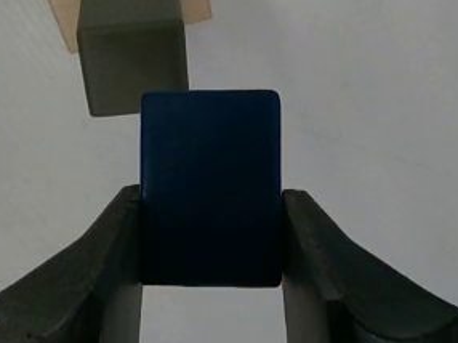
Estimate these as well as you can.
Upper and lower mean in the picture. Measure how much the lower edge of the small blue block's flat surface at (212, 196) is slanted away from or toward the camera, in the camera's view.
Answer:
3° away from the camera
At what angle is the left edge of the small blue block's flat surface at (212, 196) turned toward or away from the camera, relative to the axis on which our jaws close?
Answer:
2° away from the camera
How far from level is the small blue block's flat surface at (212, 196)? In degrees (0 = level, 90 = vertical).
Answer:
40°
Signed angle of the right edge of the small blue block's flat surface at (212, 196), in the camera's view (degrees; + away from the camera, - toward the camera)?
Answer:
-3
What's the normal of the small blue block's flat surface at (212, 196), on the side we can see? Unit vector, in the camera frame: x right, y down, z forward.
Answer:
(-0.03, 0.01, -1.00)
